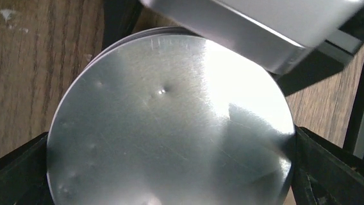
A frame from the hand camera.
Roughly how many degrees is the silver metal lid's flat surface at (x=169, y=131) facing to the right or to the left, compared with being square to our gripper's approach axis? Right by 1 deg
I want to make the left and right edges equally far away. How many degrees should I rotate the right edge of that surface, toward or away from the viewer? 0 deg
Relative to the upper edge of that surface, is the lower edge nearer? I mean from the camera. No
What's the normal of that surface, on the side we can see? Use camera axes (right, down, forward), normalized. [0.05, 0.30, -0.95]
